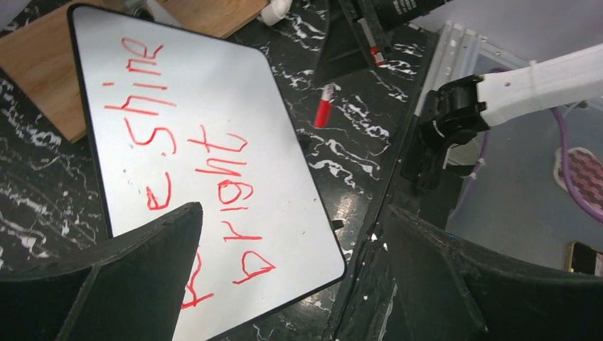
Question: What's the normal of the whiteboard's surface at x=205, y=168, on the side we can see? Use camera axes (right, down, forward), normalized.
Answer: [0.62, -0.42, -0.66]

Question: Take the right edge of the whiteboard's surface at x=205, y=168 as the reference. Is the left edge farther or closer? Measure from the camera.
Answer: Closer

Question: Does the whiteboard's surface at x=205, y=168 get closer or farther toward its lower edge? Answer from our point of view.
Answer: Closer

